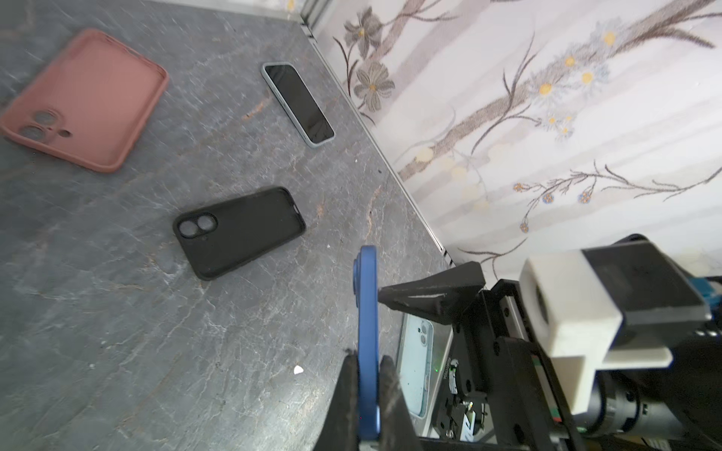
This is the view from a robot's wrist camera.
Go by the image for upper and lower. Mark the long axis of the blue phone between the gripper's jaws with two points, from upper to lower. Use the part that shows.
365,245 and 370,441

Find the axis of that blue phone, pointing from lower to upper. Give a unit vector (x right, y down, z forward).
[-0.01, -0.74, 0.67]

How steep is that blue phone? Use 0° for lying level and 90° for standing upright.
11°

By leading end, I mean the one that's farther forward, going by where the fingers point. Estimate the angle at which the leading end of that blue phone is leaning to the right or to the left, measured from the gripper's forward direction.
Left by 1°

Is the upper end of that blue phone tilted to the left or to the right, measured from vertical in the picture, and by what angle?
Left by 2°

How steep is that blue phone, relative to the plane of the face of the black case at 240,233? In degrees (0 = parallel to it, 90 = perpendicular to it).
13°

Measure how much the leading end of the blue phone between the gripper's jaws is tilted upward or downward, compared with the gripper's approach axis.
Up by 20°

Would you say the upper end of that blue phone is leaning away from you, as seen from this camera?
Yes

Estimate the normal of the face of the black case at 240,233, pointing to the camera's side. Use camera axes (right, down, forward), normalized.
[0.67, -0.32, -0.67]

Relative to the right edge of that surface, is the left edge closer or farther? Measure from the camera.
Closer

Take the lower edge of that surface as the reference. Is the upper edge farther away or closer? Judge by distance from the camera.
Farther away

